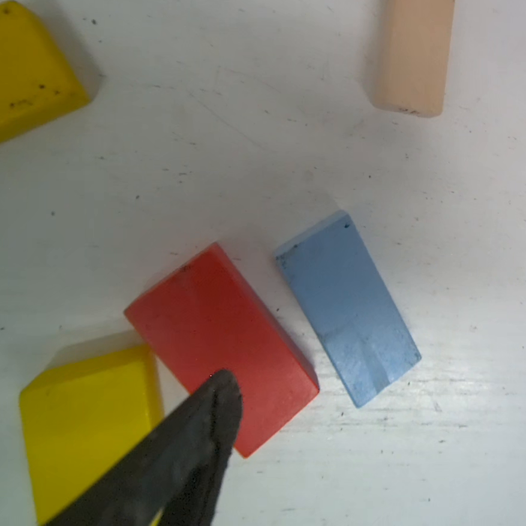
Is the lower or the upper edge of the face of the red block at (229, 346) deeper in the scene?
the lower edge
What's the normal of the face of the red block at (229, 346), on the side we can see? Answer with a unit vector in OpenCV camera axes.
[-0.03, 0.18, -0.98]
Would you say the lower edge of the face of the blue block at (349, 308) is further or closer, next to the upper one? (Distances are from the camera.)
further
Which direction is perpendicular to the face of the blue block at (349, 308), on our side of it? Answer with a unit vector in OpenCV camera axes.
[-0.03, 0.20, -0.98]
